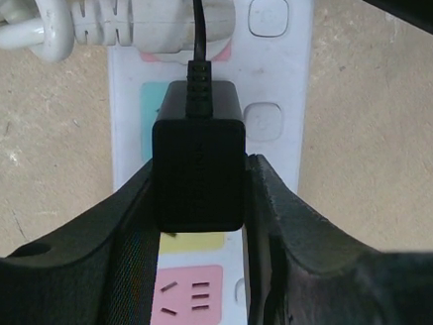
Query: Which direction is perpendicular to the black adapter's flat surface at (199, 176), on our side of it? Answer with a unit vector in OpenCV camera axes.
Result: [0.06, 0.39, -0.92]
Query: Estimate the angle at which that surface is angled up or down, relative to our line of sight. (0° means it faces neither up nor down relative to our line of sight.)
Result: down by 25°
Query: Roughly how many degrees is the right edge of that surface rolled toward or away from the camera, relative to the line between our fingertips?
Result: away by 5°
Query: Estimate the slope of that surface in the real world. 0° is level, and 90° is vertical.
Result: 5°
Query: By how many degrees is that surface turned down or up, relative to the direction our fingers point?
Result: up by 35°
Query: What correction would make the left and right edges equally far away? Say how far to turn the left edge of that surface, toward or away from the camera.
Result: turn it away from the camera by 1°
